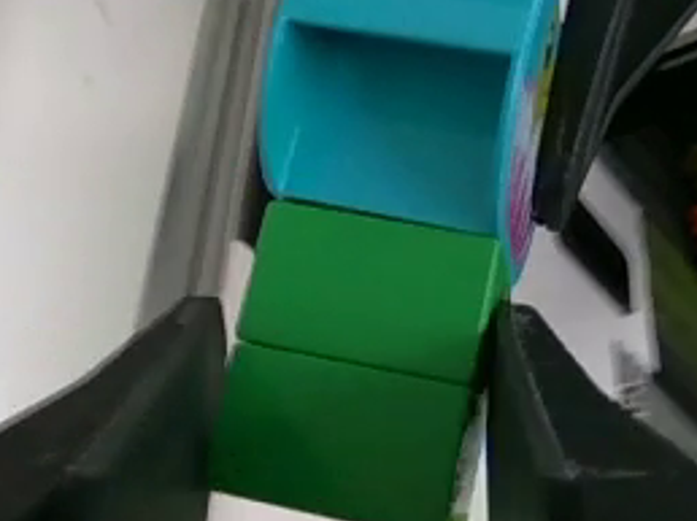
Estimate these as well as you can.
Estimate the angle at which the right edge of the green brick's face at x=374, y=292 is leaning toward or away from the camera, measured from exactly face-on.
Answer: 6 degrees toward
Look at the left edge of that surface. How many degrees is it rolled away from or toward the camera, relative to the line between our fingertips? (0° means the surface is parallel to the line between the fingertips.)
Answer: 6 degrees away
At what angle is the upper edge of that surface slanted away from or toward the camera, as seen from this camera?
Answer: 6 degrees away
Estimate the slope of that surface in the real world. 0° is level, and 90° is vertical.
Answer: 64 degrees
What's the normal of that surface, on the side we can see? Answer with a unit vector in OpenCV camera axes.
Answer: (-0.13, -0.14, -0.98)
